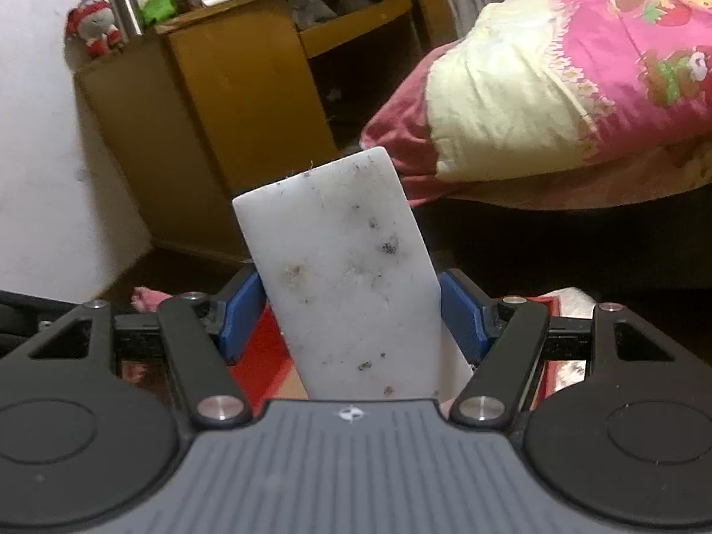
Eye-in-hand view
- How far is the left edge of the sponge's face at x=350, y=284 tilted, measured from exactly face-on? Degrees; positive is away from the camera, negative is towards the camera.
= -6
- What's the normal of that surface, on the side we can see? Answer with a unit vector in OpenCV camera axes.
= [0.12, 0.04, -0.99]
